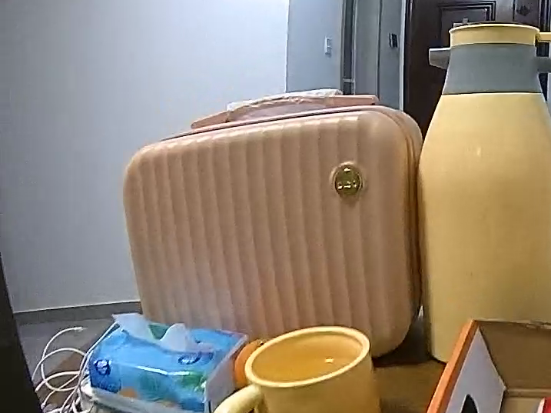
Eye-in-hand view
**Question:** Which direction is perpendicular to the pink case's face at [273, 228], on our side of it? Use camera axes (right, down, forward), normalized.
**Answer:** x=-0.38, y=0.18, z=-0.91

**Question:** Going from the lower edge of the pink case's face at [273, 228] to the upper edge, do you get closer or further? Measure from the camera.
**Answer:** Closer.

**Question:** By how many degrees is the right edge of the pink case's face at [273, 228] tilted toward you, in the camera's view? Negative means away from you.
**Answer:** 23

